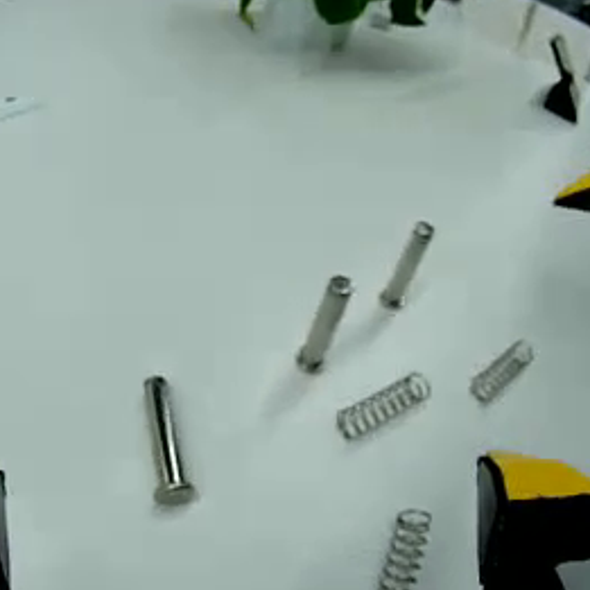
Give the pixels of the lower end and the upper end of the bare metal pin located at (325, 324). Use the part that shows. (305, 371) and (344, 276)
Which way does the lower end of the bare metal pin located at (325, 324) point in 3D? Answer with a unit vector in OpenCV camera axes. x=-0.21, y=0.68, z=0.70
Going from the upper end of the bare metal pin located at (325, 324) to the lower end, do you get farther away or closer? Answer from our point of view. farther away
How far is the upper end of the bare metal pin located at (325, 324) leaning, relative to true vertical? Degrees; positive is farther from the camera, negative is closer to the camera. 0
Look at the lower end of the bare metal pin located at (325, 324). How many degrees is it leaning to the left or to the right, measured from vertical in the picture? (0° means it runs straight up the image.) left by 22°
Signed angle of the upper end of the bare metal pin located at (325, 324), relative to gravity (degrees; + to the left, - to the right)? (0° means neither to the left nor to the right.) 0
